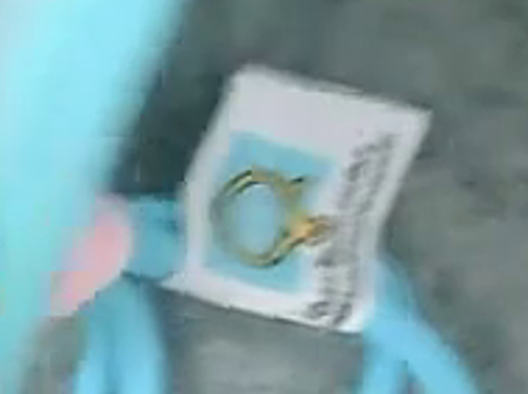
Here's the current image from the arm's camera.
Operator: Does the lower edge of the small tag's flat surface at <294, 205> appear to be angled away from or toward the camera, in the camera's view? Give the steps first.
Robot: Normal (right, down, forward): [0.25, 0.35, -0.90]
Result: Away
